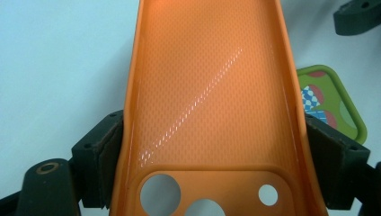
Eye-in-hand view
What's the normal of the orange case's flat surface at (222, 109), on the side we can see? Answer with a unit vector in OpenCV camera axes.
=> [0.00, -0.35, -0.94]
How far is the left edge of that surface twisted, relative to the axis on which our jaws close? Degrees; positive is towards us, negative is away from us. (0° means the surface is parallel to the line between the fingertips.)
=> 0
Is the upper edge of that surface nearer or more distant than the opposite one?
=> More distant.
